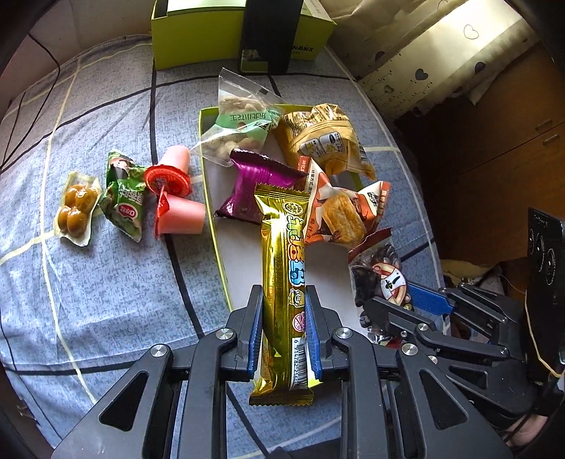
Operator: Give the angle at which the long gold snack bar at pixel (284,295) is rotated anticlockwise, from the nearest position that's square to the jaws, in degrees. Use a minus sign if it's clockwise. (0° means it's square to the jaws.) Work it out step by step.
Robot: Ends: upper (285,184); lower (283,405)
Axis, lower to upper (right, down, forward): x=0.01, y=-0.92, z=0.38
Fingers: x=-0.02, y=-0.23, z=0.97
Result: -1
